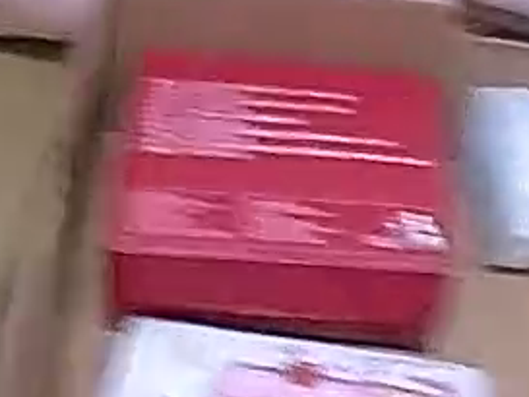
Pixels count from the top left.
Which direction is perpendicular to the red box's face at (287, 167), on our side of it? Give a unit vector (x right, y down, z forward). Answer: x=0.09, y=-0.77, z=-0.63
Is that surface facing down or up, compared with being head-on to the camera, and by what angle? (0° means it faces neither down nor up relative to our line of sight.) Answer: 52° up
